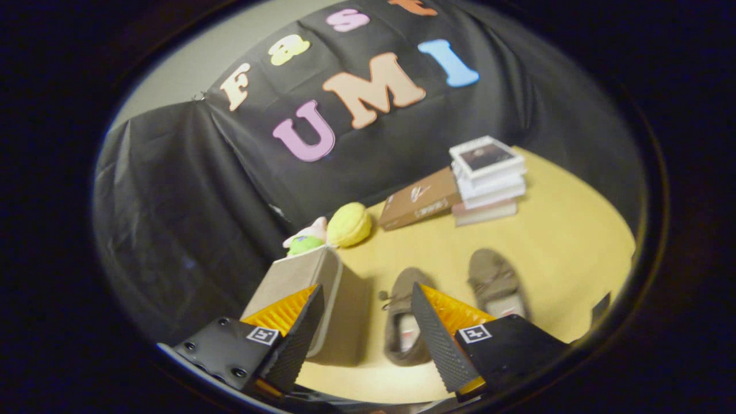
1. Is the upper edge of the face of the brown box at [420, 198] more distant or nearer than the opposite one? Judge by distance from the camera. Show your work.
Normal (right, down, forward): [-0.63, -0.71, -0.32]
Result: More distant
